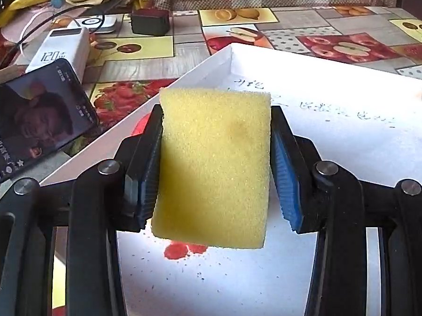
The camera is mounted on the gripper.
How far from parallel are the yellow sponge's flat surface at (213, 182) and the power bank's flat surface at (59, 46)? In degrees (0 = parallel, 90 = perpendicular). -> 47 degrees
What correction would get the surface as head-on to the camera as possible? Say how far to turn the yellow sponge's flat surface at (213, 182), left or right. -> turn it right by 3 degrees
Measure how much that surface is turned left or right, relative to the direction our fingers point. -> left by 4 degrees
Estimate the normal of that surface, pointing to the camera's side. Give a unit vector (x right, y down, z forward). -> (-0.05, 0.02, -1.00)
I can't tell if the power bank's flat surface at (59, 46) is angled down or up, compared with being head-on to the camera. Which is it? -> up
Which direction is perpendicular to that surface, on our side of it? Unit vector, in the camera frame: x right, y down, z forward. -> (0.01, -0.71, -0.70)
